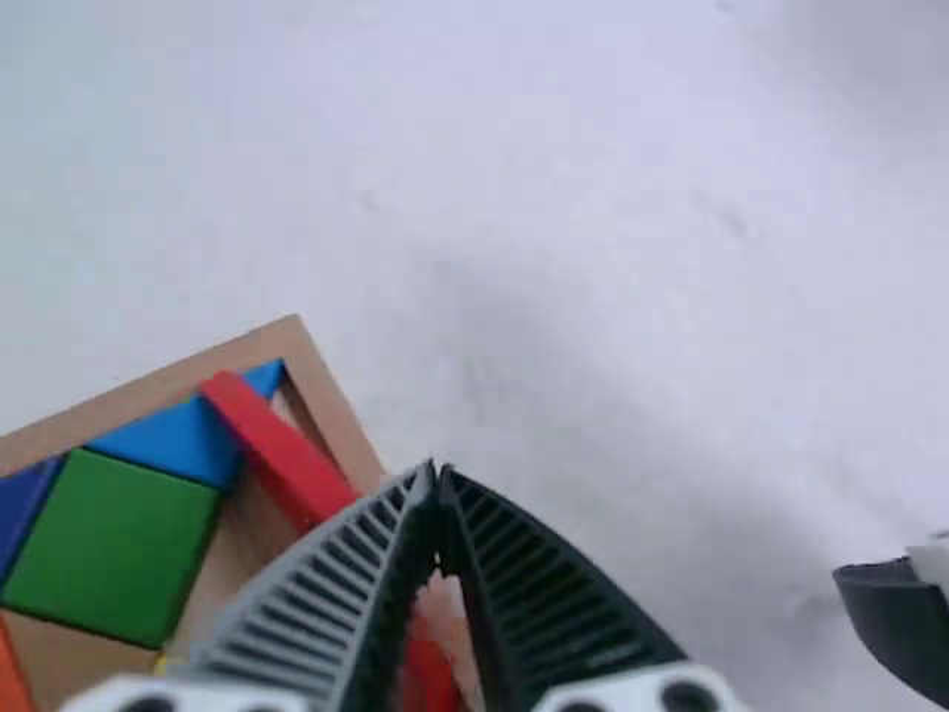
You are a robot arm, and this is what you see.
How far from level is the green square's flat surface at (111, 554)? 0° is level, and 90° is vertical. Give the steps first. Normal (right, down, forward): [0.17, -0.36, -0.92]
Up: [0.15, -0.36, -0.92]
Result: 2 degrees
